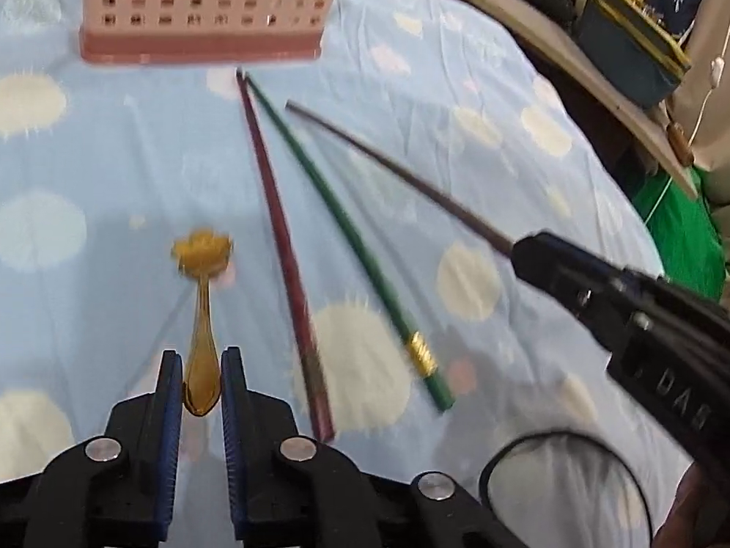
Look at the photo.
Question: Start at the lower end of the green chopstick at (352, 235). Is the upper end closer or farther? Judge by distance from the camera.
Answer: Farther.

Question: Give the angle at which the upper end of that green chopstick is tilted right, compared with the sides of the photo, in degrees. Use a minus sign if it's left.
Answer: -31

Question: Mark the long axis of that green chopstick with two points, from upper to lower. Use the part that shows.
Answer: (240, 69) and (447, 410)

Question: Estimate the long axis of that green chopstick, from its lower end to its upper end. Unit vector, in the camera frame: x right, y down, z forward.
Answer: (-0.49, -0.83, 0.28)

